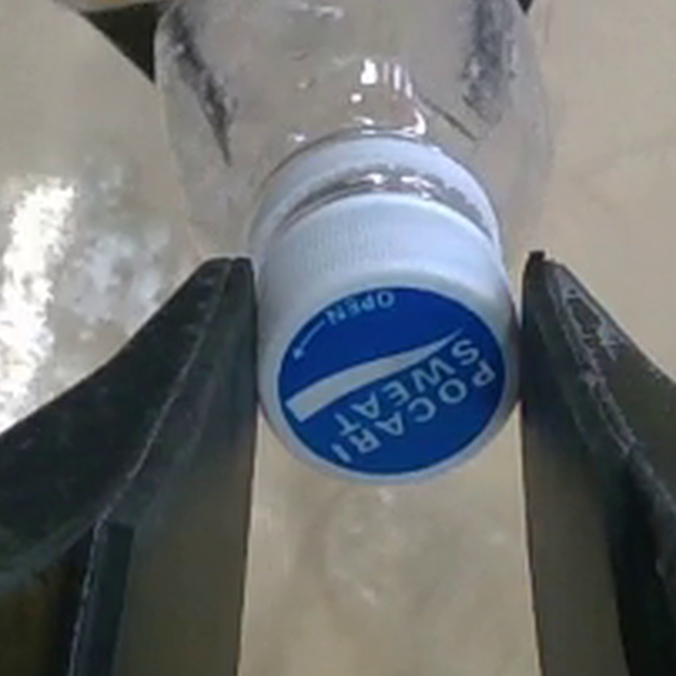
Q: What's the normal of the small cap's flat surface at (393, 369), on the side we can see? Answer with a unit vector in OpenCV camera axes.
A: (0.01, 0.51, -0.86)
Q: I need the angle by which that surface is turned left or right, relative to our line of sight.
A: Right by 4 degrees.
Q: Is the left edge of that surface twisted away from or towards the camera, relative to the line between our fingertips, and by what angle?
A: Towards by 3 degrees.
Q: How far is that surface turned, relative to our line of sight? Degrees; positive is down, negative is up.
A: 32
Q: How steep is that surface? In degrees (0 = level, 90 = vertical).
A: 31 degrees.
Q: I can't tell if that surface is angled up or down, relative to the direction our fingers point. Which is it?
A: Up.
